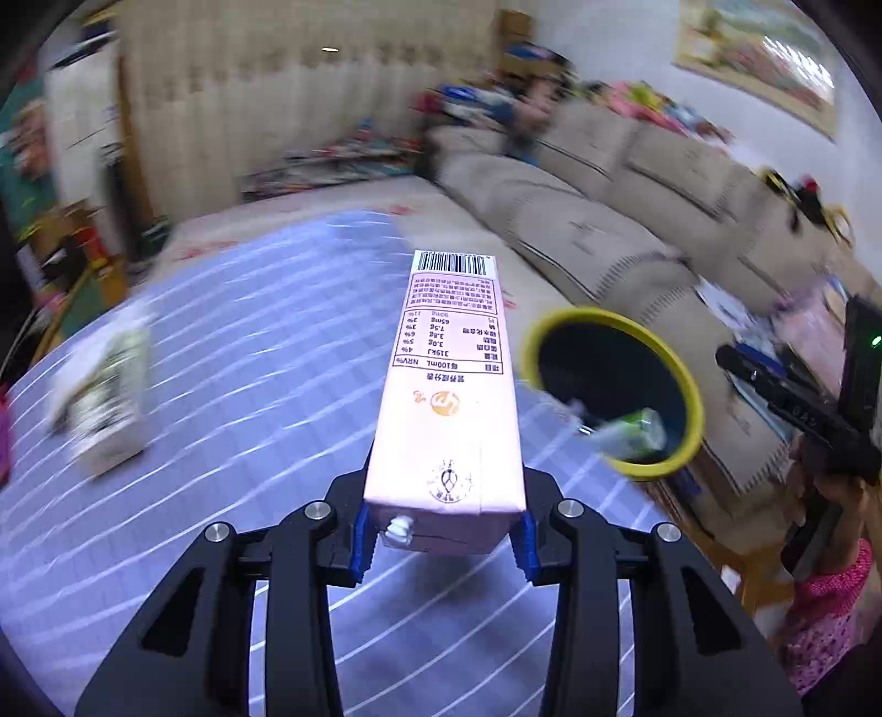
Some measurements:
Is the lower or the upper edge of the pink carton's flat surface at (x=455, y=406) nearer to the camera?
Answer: the lower edge
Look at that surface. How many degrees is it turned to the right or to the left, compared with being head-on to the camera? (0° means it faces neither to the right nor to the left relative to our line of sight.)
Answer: 3° to the right
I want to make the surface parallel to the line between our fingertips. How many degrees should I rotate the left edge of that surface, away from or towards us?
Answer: 0°
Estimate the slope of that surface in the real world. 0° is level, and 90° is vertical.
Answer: 5°
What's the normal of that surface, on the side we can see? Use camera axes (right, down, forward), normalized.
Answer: (0.01, -0.66, -0.75)
